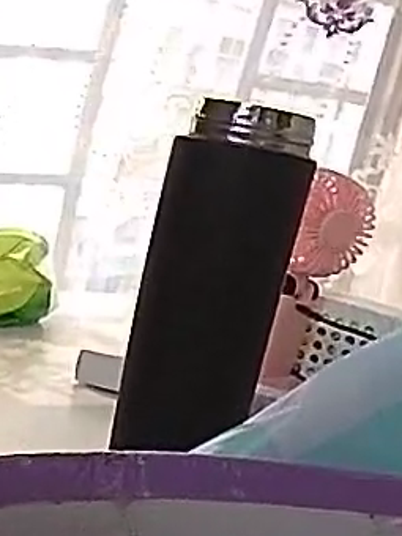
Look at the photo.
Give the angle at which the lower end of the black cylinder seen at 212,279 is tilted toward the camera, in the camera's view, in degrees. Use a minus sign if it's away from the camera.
-8

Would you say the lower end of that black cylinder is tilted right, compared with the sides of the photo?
No

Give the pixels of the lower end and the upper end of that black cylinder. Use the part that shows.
181,459 and 249,103

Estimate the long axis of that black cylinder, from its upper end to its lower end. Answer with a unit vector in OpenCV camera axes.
(-0.15, 0.98, 0.12)

